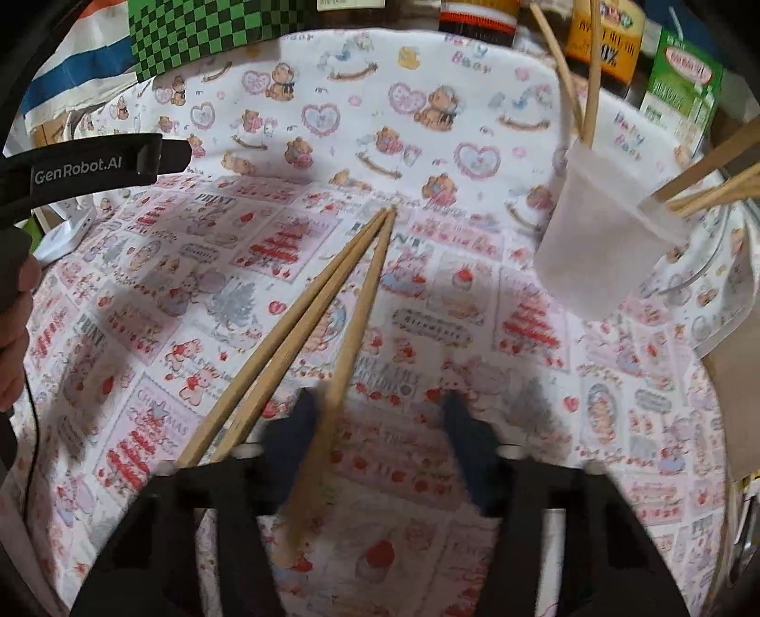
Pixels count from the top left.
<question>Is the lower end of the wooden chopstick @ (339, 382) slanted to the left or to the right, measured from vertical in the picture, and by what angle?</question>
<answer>left by 17°</answer>
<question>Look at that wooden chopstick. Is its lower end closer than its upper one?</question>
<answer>yes</answer>
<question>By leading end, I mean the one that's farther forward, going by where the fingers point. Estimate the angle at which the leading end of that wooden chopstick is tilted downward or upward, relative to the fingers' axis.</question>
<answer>up by 38°</answer>
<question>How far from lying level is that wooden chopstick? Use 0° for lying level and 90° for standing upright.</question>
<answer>0°</answer>
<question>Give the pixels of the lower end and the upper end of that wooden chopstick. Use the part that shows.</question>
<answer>(290, 552) and (395, 211)</answer>
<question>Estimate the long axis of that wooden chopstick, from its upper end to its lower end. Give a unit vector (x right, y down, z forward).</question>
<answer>x=-0.21, y=0.76, z=-0.62</answer>
